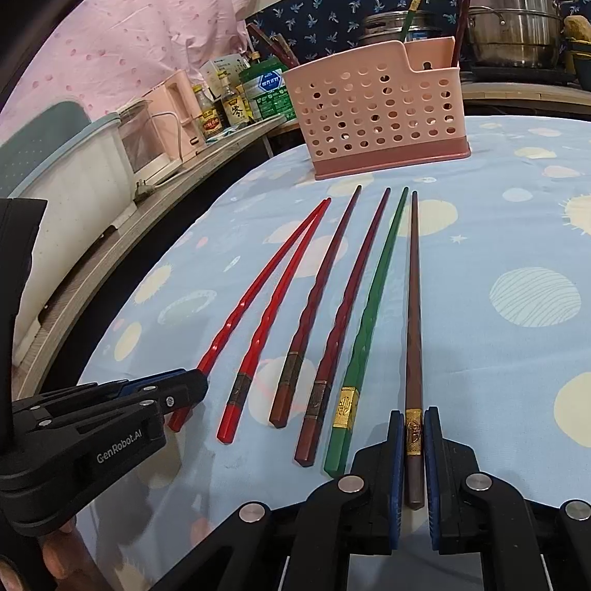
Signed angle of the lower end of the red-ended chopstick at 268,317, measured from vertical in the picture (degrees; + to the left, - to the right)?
24
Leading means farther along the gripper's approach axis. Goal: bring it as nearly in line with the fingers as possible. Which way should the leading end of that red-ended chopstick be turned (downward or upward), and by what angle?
turn it down by 37°
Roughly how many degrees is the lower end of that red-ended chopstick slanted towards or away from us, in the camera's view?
towards by 43°
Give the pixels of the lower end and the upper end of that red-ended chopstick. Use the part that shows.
222,442 and 330,198
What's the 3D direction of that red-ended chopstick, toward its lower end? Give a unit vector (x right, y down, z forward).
x=-0.30, y=0.69, z=-0.66
